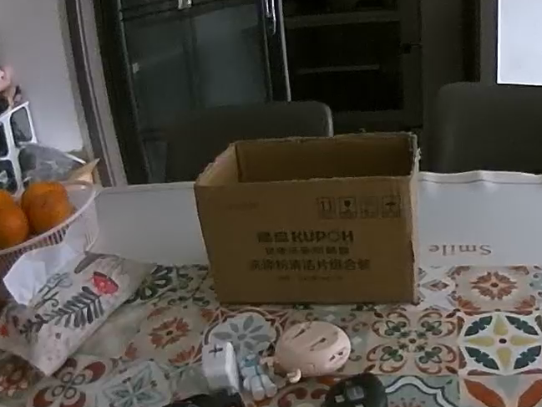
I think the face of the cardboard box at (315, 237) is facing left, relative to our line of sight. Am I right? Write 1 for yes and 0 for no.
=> 1
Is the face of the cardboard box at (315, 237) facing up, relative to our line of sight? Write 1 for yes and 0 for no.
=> 0
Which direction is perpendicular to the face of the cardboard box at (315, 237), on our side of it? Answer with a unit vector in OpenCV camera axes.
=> [-0.25, 0.44, -0.86]
